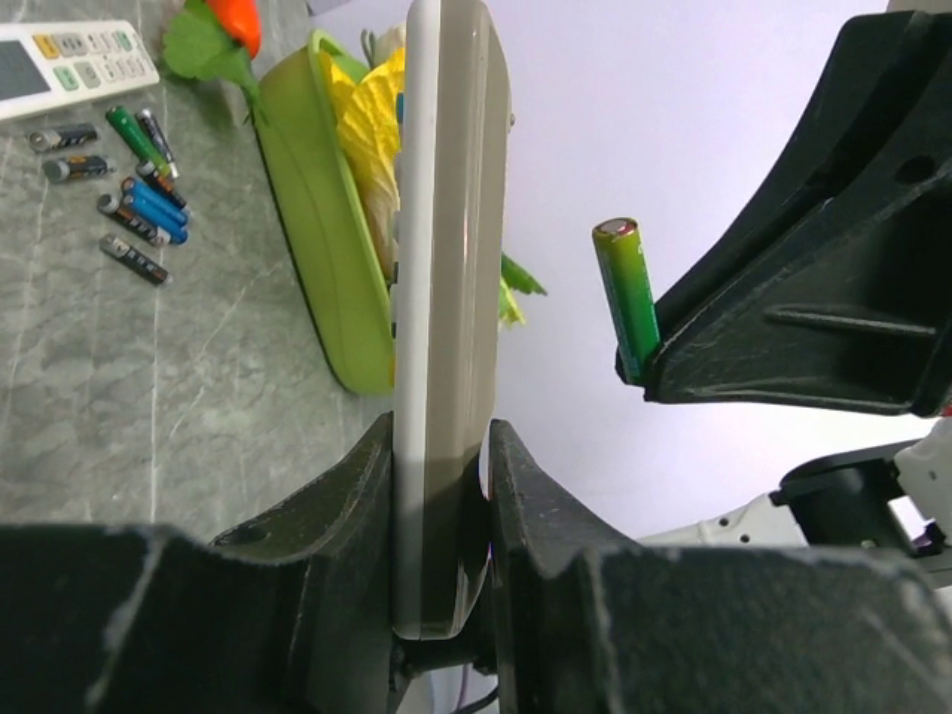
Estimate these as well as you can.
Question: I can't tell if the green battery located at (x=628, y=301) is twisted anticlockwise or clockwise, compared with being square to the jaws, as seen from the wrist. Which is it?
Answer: anticlockwise

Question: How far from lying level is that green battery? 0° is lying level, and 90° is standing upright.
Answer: 1°

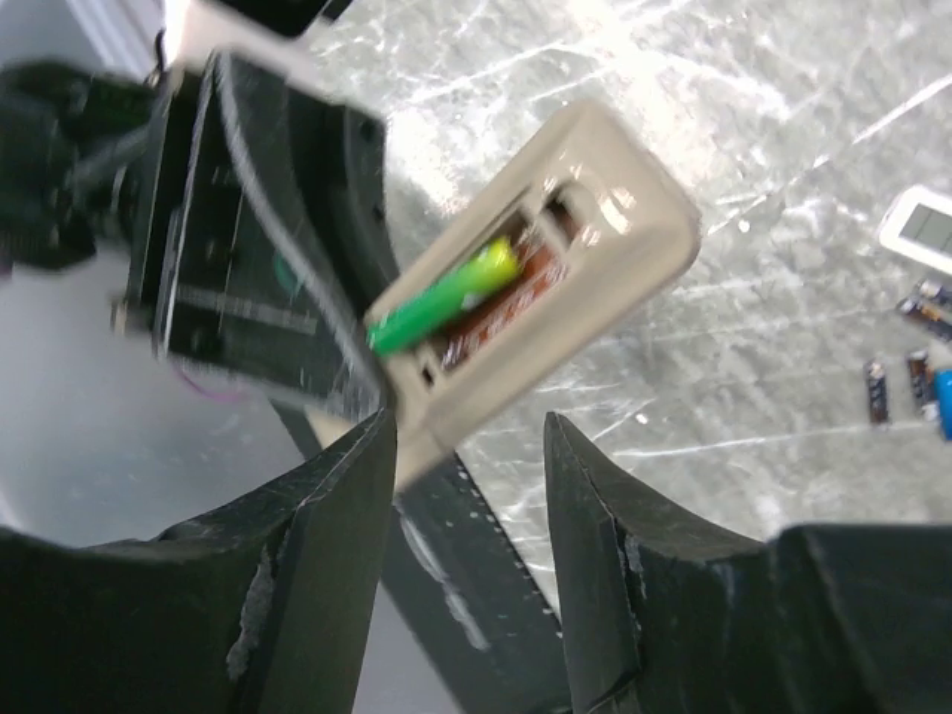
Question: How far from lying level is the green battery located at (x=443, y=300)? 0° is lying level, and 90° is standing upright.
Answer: 7°

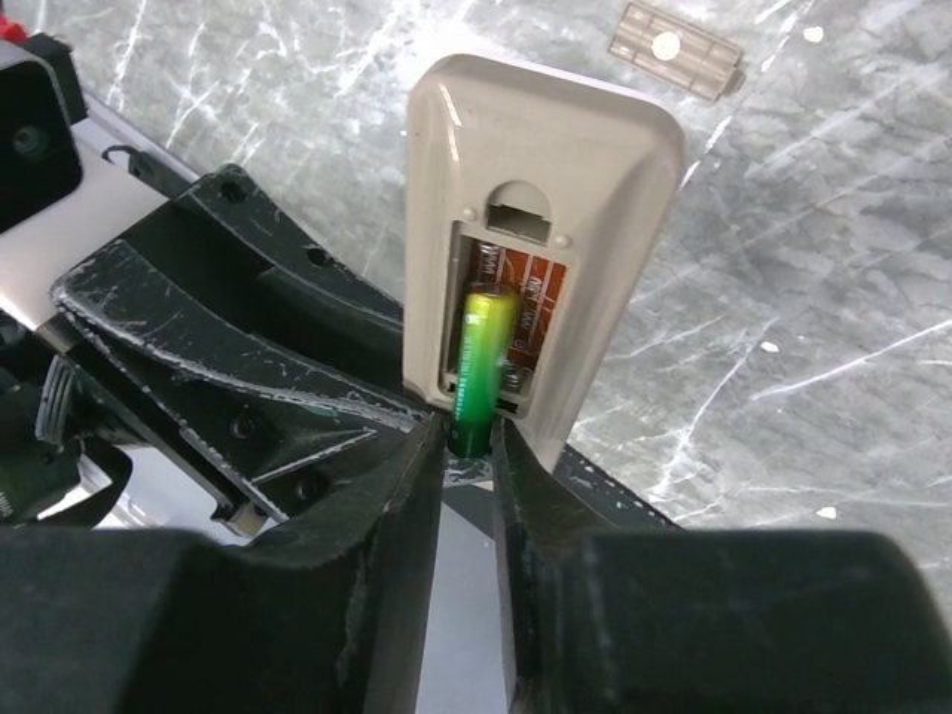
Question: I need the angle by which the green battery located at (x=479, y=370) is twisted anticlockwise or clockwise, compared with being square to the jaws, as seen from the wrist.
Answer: 10° clockwise

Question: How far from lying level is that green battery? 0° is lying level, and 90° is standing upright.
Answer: 2°

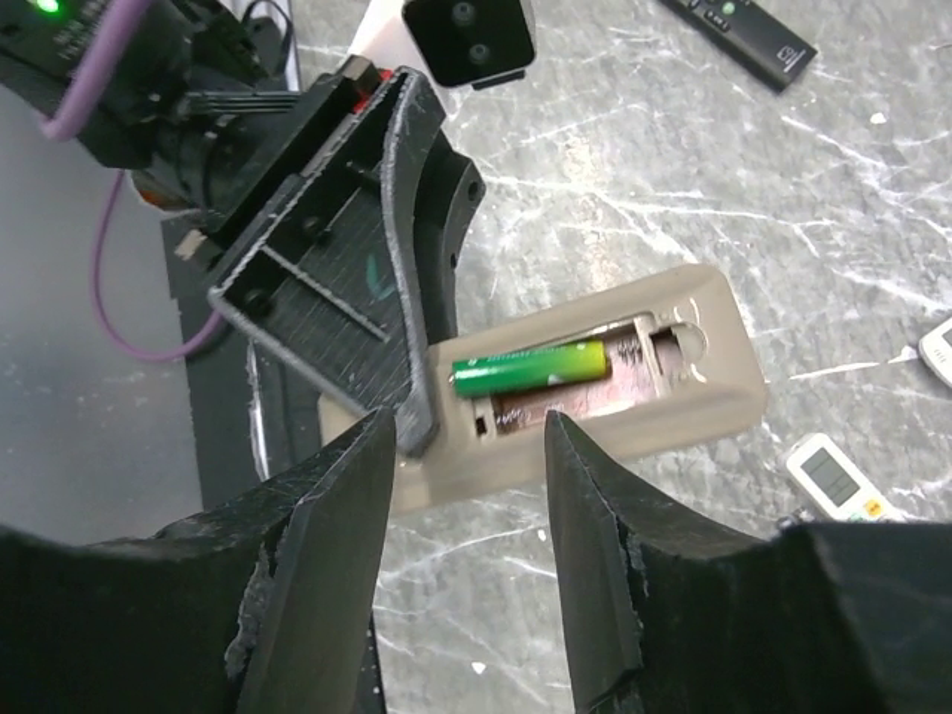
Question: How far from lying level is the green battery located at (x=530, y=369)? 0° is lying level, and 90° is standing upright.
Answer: 7°

